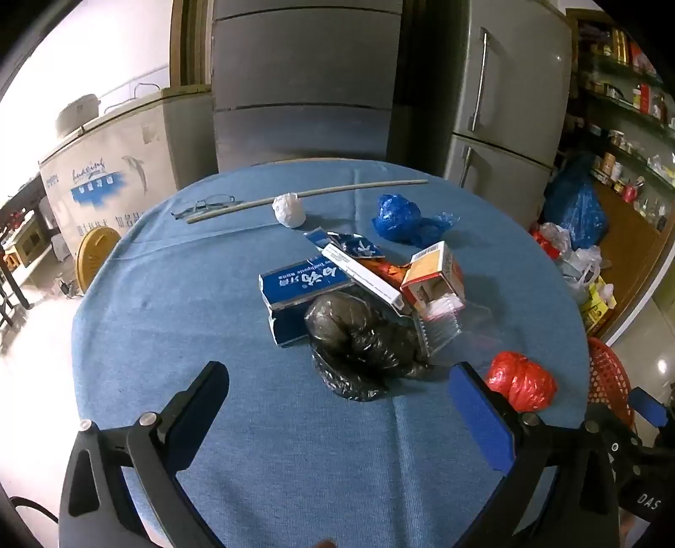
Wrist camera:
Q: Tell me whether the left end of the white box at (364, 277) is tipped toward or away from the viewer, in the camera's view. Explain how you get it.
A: Ends: left (323, 246); right (405, 307)
Axis, right to left (right, down, forward): [-0.66, -0.52, 0.54]
Result: away
